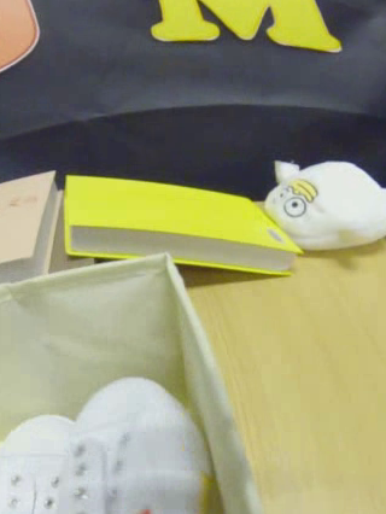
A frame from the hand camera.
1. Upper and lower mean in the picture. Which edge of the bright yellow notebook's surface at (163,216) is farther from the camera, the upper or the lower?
Upper
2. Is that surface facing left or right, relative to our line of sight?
Right
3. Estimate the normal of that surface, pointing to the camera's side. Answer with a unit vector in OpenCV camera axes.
x=0.28, y=-0.82, z=-0.50
